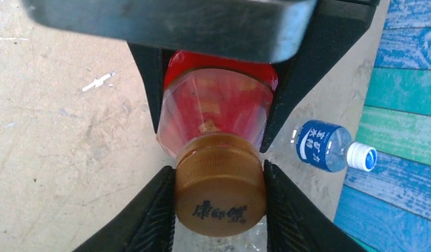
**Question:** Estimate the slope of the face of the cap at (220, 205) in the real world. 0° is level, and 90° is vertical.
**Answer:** 35 deg.

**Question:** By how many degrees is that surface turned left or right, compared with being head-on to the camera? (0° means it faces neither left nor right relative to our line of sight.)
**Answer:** 4 deg right.

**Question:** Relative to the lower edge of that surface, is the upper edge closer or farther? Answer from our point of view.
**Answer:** Closer.

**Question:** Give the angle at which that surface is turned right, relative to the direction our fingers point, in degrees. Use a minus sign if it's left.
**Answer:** 3

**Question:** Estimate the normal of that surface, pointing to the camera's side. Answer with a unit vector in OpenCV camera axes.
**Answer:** (0.04, 0.53, -0.84)

